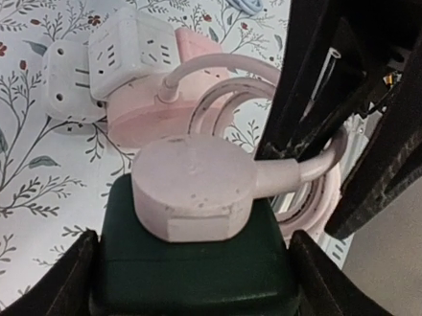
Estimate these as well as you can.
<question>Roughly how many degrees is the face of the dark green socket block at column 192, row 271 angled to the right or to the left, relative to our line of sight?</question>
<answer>2 deg right</answer>
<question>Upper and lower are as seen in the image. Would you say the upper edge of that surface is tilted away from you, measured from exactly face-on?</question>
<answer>yes</answer>
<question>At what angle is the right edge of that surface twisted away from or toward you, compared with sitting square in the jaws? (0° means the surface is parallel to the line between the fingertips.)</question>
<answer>2 deg away</answer>
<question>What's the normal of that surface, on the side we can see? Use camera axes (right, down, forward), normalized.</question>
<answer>[0.07, -0.68, -0.73]</answer>
